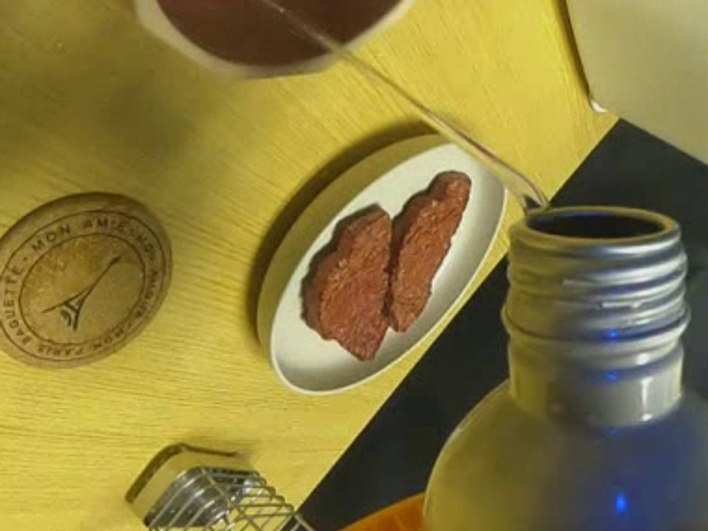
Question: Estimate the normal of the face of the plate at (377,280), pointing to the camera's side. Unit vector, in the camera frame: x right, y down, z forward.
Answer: x=0.68, y=0.49, z=-0.55

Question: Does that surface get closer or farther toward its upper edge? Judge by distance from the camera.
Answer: closer

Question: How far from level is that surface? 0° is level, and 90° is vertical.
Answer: 2°

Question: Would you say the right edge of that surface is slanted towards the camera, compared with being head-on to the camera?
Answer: no

